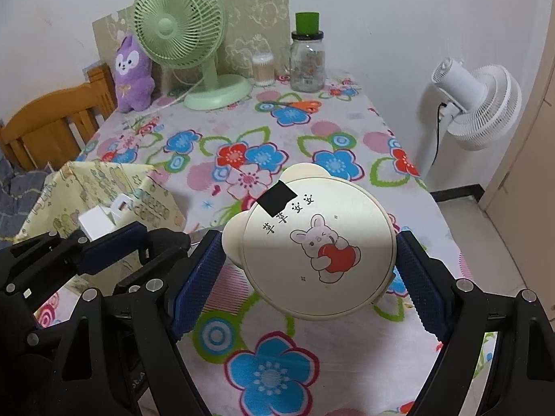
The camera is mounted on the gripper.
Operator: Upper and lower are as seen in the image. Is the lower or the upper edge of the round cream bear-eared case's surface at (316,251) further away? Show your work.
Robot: Normal (right, down, forward): (-0.10, -0.47, -0.88)
Result: The upper edge
